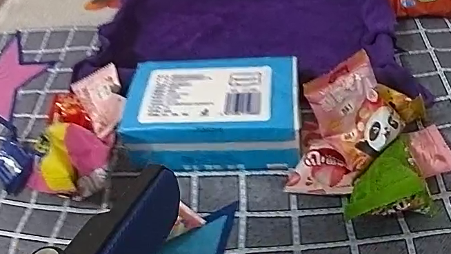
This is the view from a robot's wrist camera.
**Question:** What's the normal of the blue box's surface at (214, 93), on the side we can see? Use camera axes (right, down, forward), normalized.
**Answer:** (-0.17, -0.62, -0.77)

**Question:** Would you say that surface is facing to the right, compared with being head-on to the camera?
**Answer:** nope

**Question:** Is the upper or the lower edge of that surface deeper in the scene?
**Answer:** upper

